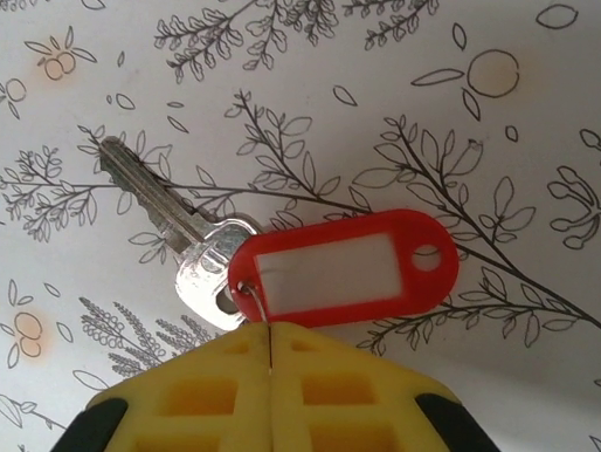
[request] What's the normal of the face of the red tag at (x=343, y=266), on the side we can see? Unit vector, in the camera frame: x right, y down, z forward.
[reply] [-0.18, 0.26, -0.95]
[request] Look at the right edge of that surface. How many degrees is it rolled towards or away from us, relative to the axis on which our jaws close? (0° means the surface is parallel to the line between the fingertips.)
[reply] towards by 15 deg
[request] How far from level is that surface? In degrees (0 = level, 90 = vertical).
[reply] 1 deg
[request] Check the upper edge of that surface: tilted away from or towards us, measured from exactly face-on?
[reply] towards
